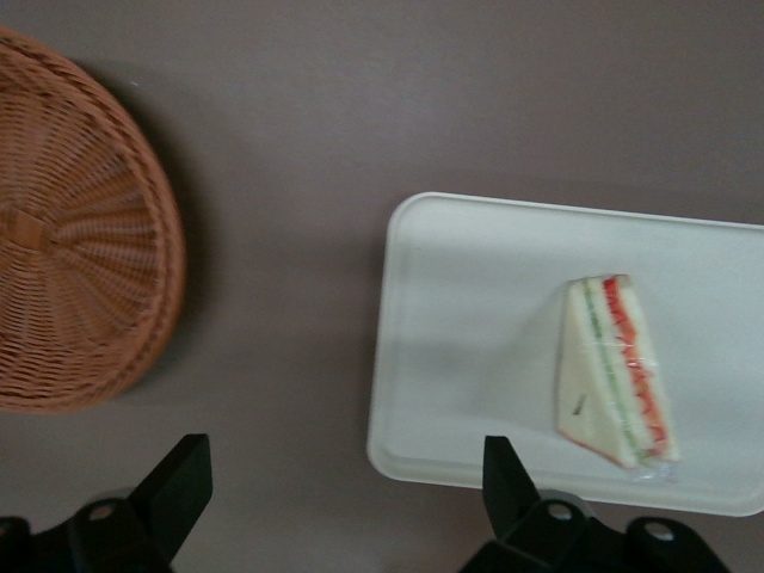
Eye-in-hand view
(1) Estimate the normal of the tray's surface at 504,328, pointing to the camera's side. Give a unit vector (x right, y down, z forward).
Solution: (-0.06, 0.26, -0.96)
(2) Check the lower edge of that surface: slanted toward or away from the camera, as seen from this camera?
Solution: away
